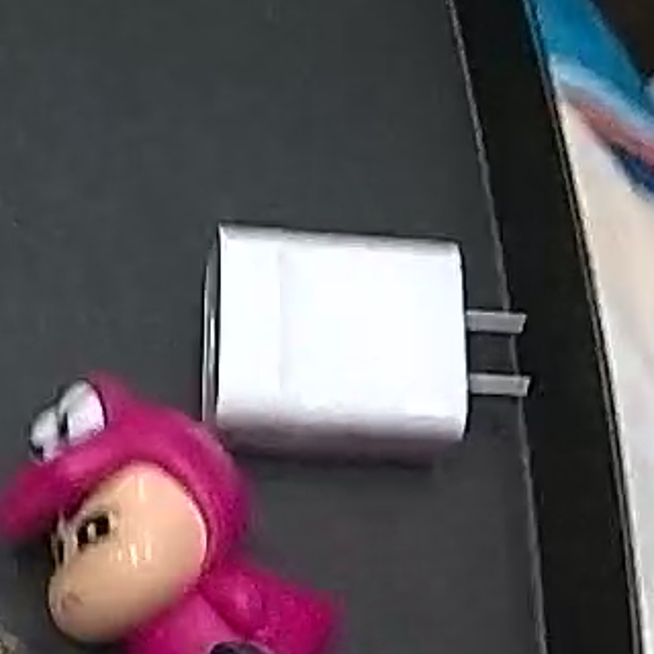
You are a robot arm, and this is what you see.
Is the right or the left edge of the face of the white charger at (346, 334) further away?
the right edge

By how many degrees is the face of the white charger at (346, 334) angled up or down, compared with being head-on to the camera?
up by 23°

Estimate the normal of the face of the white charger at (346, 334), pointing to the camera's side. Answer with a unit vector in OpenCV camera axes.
x=0.24, y=-0.38, z=-0.89

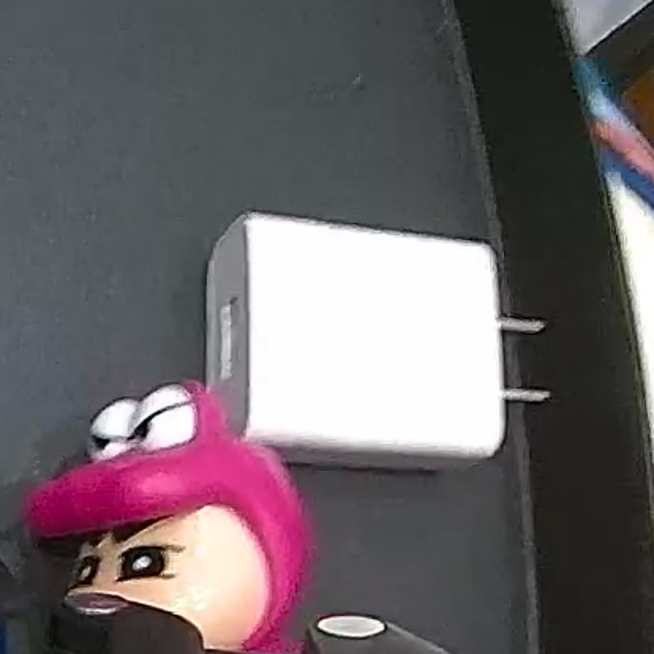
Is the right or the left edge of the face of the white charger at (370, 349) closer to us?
the left edge

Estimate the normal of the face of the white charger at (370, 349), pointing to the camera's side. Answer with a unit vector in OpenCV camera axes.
x=0.43, y=-0.28, z=-0.86

